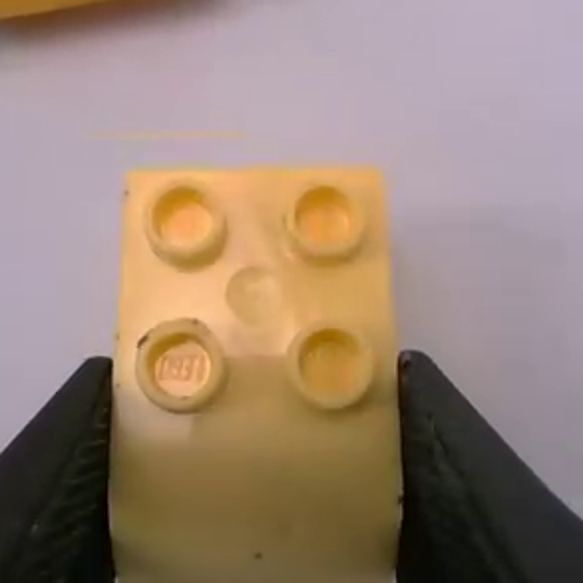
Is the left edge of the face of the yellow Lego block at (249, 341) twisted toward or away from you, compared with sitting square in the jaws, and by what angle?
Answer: Toward me by 1°
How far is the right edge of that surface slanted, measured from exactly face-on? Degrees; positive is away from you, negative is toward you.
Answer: 0
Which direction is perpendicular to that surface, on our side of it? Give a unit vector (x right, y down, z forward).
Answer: x=0.05, y=-0.14, z=-0.99
